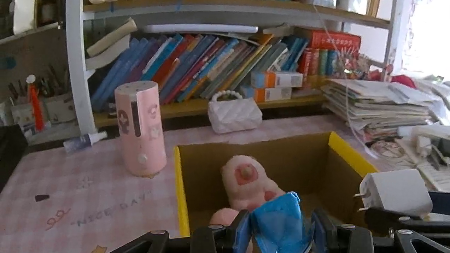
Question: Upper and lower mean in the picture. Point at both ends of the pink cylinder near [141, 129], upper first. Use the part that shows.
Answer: [139, 81] and [146, 176]

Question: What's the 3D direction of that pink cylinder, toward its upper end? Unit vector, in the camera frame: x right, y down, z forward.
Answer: [0.06, -0.92, -0.38]

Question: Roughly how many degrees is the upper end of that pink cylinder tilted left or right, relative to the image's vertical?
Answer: Left by 4°

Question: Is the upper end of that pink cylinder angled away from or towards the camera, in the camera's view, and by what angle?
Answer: Towards the camera by 24°

